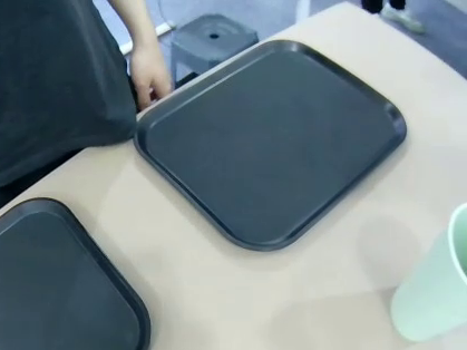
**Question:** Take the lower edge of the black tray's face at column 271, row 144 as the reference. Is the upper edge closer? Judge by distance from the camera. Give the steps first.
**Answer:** Normal (right, down, forward): [0.03, -0.59, -0.81]
Result: No

